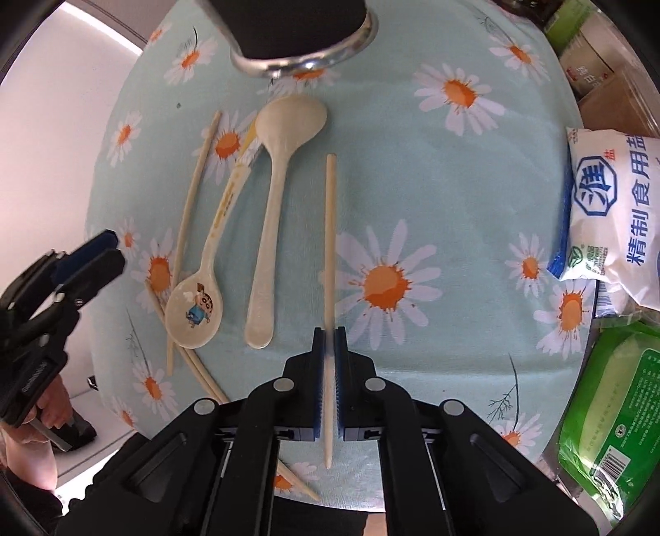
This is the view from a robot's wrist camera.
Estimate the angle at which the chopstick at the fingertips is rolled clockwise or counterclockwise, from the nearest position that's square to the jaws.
0 degrees
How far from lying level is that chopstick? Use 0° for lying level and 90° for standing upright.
0 degrees
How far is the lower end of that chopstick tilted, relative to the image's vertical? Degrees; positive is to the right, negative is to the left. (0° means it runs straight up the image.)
0
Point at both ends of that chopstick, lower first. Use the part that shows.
(328, 469) and (330, 153)
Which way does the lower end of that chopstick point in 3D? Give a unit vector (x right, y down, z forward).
(-0.01, 1.00, 0.04)
